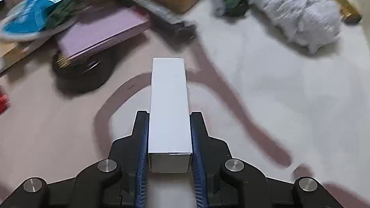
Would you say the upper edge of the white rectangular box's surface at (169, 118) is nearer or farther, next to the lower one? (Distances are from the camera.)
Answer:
farther
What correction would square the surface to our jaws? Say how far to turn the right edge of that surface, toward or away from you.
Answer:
turn it away from me by 1 deg
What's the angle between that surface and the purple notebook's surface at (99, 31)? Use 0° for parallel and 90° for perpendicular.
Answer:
9 deg
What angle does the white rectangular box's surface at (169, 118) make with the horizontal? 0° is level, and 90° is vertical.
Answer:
10 deg
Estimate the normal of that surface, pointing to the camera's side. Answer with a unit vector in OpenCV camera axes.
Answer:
x=0.03, y=-0.70, z=-0.71
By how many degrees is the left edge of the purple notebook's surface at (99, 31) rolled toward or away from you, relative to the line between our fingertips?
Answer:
away by 10 deg
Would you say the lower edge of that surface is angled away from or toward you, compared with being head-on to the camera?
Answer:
toward
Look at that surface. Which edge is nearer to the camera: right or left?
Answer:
right
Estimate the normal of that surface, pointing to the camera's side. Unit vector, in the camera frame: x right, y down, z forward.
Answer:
x=-0.13, y=-0.69, z=-0.71
